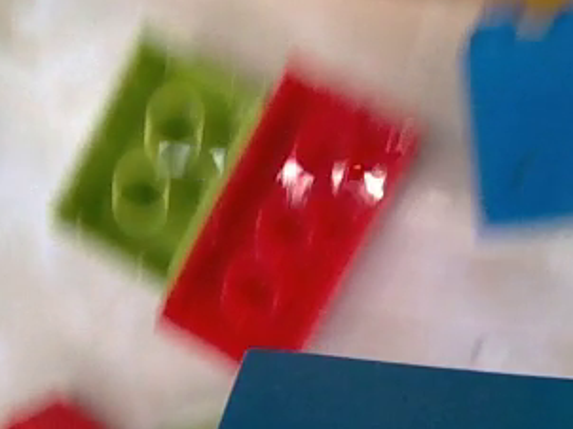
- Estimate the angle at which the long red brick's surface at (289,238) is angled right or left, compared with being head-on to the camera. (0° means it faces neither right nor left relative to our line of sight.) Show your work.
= Normal (right, down, forward): (-0.29, 0.05, -0.95)
Result: Left by 17°
